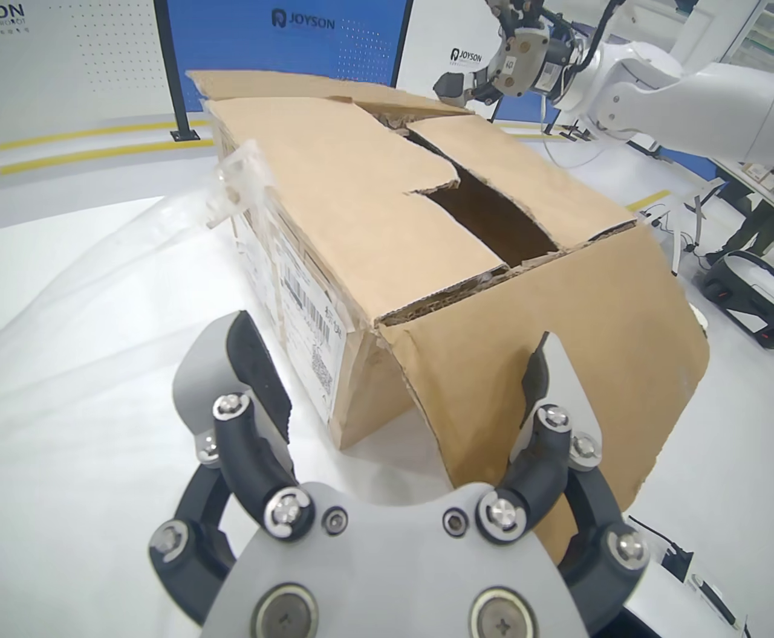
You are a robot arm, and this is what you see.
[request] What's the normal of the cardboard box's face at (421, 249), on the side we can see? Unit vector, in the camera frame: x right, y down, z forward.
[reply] (0.21, -0.60, -0.77)
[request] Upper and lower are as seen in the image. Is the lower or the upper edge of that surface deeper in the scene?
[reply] upper
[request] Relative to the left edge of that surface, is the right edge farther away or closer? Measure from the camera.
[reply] farther away
